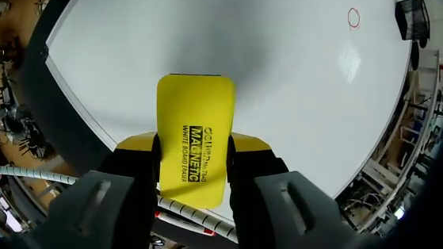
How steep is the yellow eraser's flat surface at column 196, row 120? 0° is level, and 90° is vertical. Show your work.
Normal (right, down, forward): (0.16, 0.24, -0.96)
Up: (0.09, 0.37, -0.92)
Result: 9 degrees

